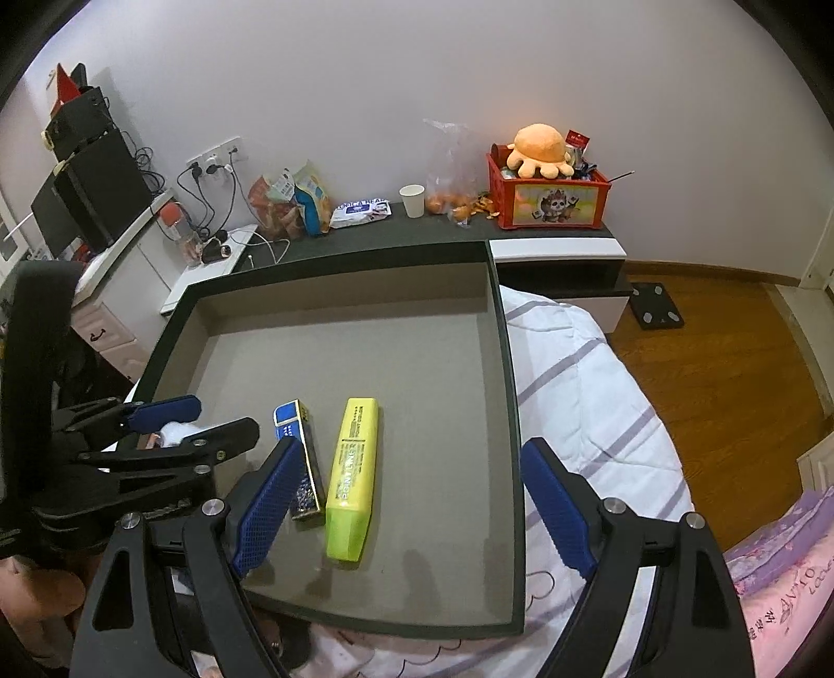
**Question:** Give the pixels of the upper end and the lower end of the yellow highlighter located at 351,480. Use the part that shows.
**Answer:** 364,396 and 341,562

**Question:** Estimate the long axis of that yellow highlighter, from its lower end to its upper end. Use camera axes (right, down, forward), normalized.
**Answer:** [0.06, -0.76, 0.64]

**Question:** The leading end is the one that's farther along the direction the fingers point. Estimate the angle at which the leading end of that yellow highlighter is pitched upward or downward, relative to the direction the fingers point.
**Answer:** 38° upward

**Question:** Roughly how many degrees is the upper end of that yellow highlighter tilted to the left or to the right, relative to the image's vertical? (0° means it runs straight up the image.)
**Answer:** 8° to the right

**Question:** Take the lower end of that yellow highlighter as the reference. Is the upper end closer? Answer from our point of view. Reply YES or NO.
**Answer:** NO

